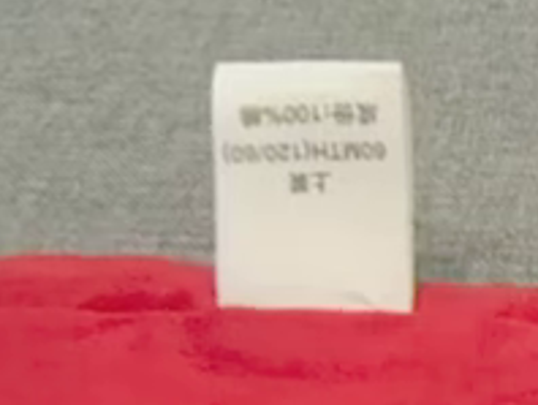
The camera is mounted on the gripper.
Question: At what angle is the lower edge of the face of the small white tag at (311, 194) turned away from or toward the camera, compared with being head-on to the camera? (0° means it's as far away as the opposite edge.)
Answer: Away by 6°

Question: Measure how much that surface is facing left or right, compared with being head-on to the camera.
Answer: Left by 16°

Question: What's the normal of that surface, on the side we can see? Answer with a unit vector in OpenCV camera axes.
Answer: [-0.30, 0.10, -0.95]

